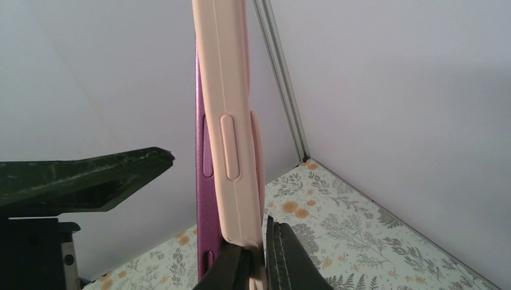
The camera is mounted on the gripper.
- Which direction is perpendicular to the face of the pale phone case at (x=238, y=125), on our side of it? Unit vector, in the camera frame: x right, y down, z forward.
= x=0.07, y=0.17, z=-0.98
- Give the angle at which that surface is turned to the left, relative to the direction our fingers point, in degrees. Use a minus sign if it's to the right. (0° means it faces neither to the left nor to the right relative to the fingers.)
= -7
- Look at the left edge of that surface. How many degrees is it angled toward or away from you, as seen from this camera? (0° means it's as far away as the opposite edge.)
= 1° toward
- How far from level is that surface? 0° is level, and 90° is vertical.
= 72°
